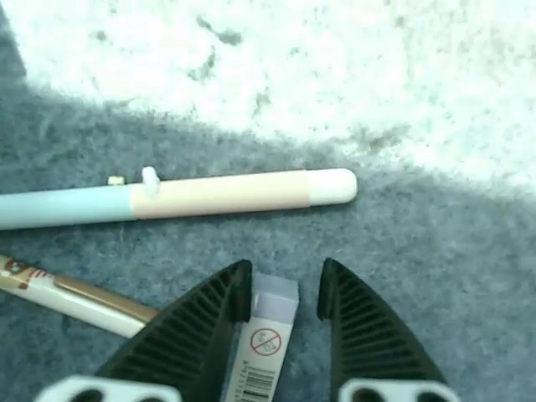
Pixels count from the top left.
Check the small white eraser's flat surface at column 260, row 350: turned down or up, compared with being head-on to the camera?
Down.
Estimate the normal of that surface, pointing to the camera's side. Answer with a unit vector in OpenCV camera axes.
x=-0.10, y=0.16, z=-0.98
